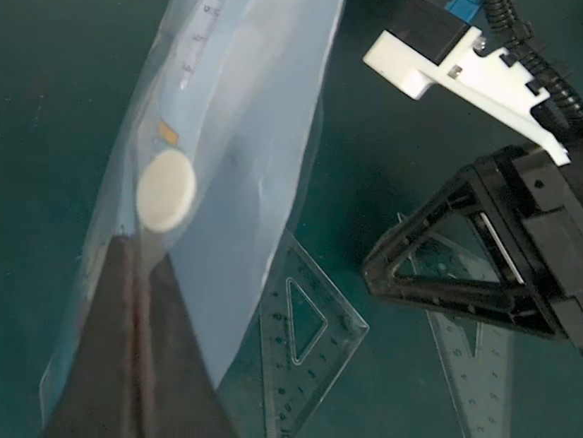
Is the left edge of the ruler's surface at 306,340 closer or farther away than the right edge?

Closer

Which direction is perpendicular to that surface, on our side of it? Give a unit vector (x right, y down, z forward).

[0.38, -0.18, -0.91]

